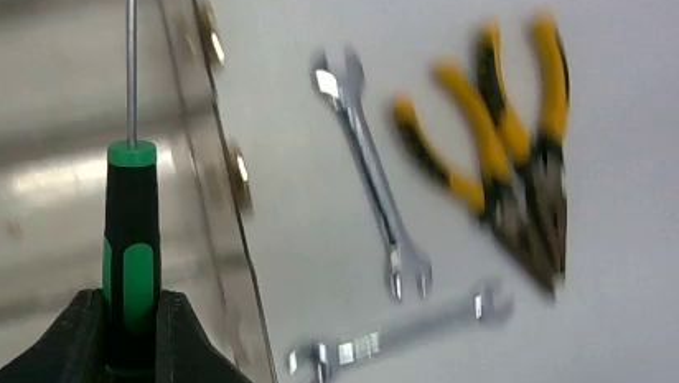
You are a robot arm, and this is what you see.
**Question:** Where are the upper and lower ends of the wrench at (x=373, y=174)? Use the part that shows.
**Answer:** (x=329, y=52) and (x=417, y=298)

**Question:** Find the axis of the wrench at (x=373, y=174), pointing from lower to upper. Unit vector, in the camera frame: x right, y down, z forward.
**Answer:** x=-0.33, y=-0.94, z=-0.08

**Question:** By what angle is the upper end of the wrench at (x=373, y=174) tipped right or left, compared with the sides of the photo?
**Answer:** left by 20°

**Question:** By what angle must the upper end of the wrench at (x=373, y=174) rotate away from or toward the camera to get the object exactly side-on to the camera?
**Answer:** turn it away from the camera by 4°

